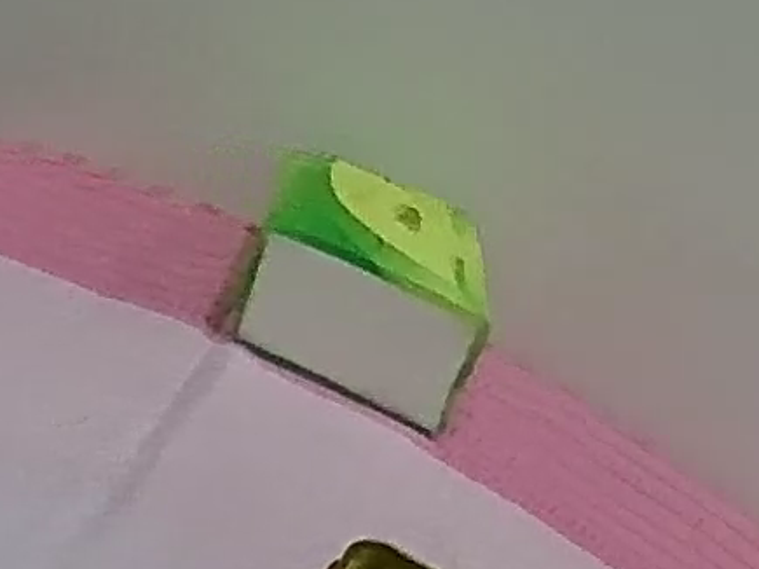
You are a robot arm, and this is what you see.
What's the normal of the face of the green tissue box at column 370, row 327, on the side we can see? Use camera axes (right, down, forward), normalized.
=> x=-0.05, y=0.32, z=-0.95
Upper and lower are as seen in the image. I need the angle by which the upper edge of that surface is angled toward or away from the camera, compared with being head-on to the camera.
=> 21 deg toward the camera
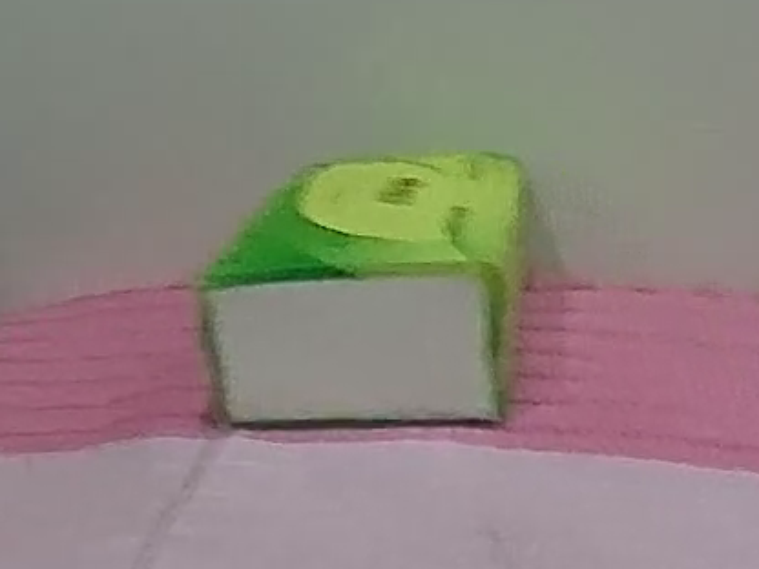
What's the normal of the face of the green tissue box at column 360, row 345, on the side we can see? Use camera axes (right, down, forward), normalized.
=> x=-0.16, y=0.34, z=-0.93
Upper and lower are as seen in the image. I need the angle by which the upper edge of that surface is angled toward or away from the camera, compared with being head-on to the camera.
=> 23 deg toward the camera
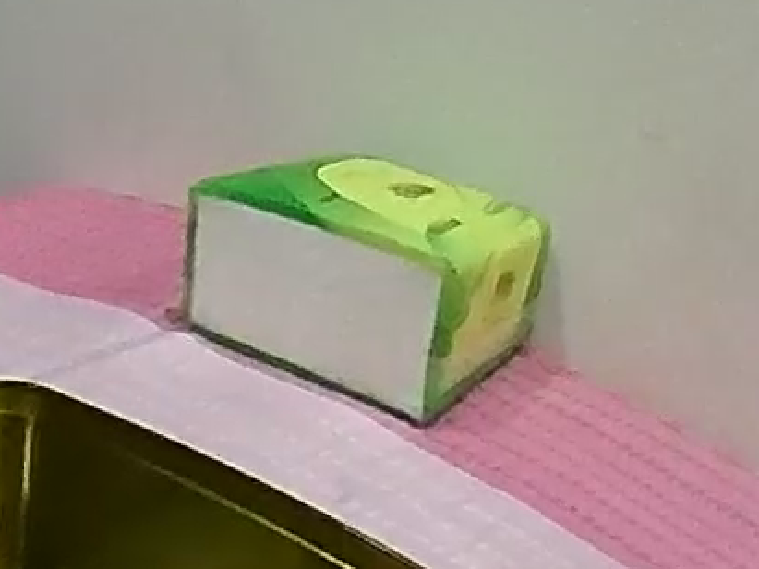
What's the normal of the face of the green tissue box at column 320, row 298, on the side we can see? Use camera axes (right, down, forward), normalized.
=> x=-0.37, y=0.15, z=-0.92
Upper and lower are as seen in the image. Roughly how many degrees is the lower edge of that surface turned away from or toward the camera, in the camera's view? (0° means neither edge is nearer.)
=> 11 deg away from the camera
